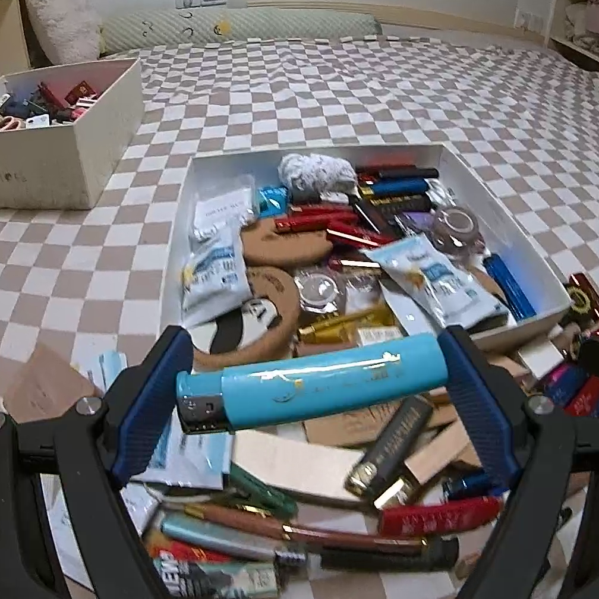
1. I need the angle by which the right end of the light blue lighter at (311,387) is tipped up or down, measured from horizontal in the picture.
up by 11°
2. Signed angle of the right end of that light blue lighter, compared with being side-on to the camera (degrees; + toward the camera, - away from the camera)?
-5
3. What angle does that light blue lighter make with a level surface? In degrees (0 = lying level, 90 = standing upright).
2°
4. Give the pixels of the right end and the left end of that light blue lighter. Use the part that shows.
(443,354) and (177,406)
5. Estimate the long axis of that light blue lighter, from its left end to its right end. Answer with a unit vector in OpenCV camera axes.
(0.98, -0.17, 0.09)
